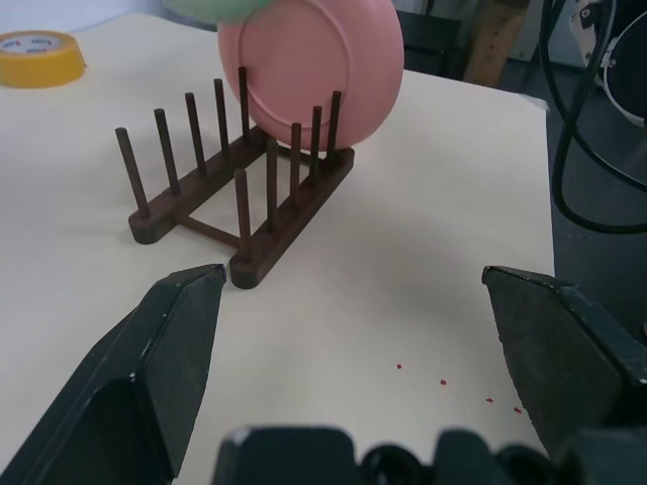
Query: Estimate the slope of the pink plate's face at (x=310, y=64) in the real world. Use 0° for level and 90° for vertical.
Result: 89 degrees
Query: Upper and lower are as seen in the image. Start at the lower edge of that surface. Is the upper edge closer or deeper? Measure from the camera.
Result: closer
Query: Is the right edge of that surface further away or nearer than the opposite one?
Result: nearer
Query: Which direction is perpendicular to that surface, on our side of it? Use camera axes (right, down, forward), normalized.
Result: [-0.40, 0.58, -0.71]
